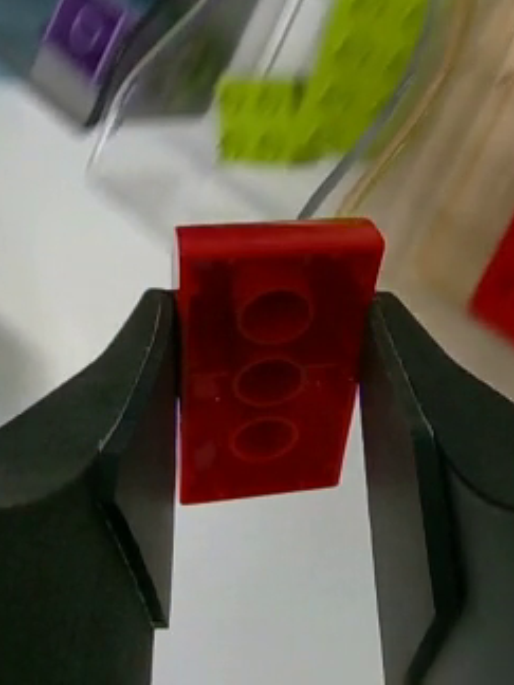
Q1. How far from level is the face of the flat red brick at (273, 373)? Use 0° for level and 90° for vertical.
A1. 50°

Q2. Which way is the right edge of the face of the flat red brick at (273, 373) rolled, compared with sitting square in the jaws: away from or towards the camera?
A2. Away

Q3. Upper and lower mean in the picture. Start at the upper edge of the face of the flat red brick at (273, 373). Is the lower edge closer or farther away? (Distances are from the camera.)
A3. Farther away

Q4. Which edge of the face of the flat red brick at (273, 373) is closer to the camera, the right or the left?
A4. Left

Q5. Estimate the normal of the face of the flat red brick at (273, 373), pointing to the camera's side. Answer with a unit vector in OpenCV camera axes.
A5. x=0.18, y=0.64, z=-0.75

